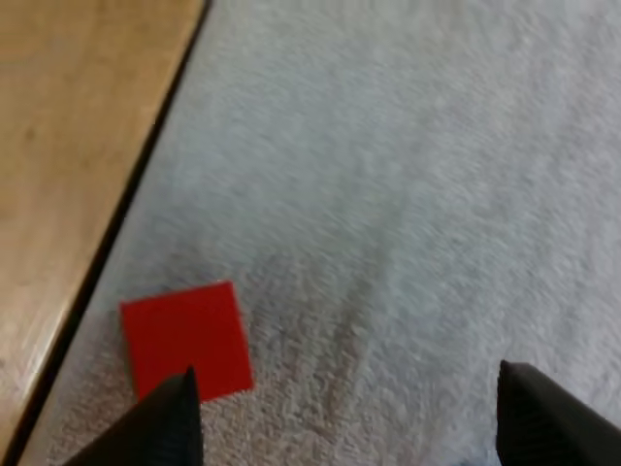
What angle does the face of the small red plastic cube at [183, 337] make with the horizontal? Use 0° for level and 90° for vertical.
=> 11°
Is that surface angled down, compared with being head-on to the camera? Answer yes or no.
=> No
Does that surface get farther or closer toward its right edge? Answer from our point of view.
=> Farther
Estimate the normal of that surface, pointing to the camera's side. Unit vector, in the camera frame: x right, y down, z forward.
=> x=0.37, y=-0.33, z=-0.87
